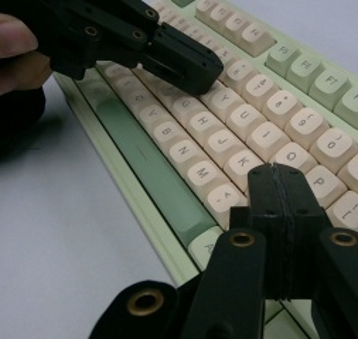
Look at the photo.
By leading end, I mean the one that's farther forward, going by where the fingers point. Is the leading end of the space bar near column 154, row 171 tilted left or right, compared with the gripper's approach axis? Left
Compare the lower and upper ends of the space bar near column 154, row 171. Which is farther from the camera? Upper
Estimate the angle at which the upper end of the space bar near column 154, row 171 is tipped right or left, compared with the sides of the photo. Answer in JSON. {"direction": "left", "degrees": 36}
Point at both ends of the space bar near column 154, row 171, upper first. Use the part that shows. column 104, row 101 and column 200, row 235
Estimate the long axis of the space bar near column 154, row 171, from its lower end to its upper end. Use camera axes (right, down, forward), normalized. x=-0.46, y=-0.59, z=0.66
